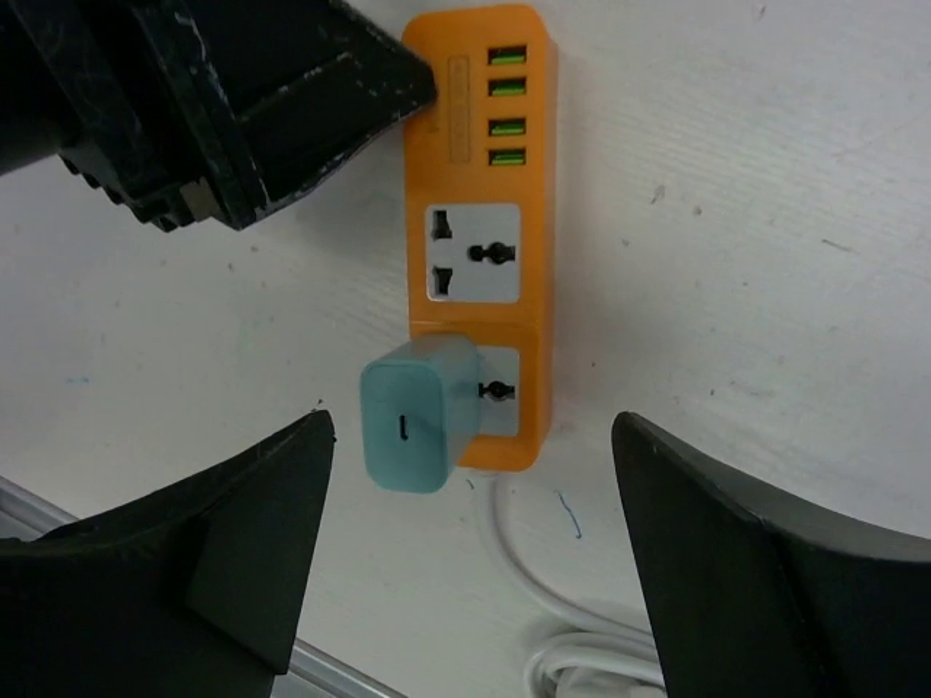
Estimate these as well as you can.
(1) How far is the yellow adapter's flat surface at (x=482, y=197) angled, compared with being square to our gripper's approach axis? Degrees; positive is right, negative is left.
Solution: -16
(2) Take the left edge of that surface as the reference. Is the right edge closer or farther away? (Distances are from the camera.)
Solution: Closer.
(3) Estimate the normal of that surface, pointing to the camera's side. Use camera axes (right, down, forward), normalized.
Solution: [-0.24, 0.20, -0.95]
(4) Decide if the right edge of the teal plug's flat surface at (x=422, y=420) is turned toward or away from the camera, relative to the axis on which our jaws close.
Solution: Toward the camera.
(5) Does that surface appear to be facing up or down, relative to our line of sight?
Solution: Down.
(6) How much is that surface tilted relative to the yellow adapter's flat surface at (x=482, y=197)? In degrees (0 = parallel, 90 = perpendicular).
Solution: 4 degrees.
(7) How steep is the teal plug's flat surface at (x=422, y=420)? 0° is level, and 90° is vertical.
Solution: 5 degrees.
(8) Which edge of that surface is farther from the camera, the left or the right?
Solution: The left edge.
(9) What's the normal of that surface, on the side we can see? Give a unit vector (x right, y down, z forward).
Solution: [-0.19, 0.23, -0.96]
